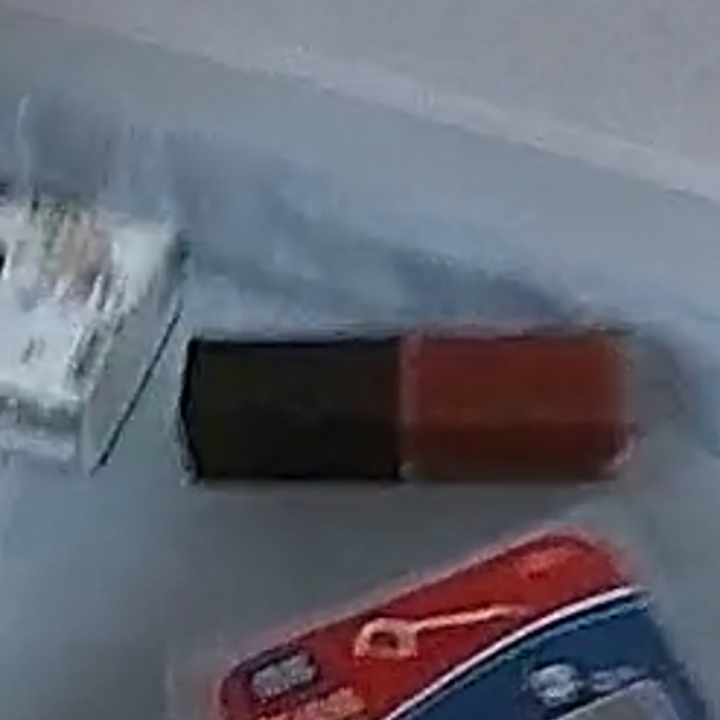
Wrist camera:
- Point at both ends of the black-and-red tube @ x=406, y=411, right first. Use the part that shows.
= x=634, y=412 and x=179, y=406
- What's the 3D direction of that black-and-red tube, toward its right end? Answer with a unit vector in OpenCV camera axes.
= x=1.00, y=0.01, z=-0.08
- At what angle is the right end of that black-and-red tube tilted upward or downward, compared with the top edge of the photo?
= Down by 1 degree.
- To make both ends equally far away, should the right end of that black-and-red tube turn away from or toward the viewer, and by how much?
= Turn it away from the viewer by 3 degrees.
